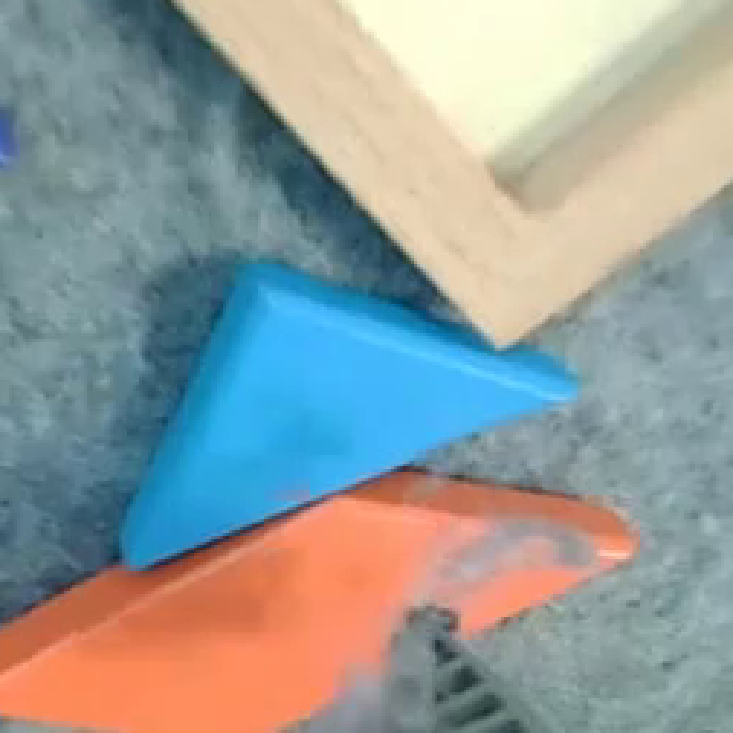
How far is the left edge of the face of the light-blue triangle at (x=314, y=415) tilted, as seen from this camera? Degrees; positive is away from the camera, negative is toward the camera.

-14

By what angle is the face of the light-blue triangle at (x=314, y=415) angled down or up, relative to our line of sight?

Down by 30°.

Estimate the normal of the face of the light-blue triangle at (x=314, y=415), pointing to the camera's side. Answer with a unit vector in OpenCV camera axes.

(0.25, 0.45, -0.86)

